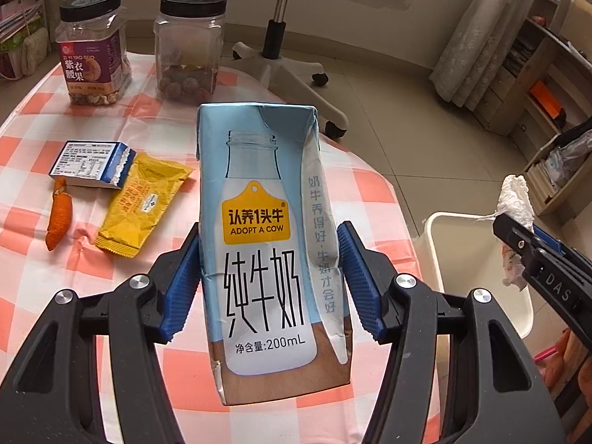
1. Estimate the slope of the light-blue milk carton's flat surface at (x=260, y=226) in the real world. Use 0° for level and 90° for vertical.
20 degrees
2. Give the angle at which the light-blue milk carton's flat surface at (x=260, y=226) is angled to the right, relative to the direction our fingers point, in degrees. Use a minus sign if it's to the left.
17
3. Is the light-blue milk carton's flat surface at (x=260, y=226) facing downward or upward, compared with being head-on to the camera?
up
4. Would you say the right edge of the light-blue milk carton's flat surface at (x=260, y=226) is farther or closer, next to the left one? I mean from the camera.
farther
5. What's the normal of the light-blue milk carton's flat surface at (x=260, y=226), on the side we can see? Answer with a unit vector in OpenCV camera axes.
[0.32, -0.17, -0.93]
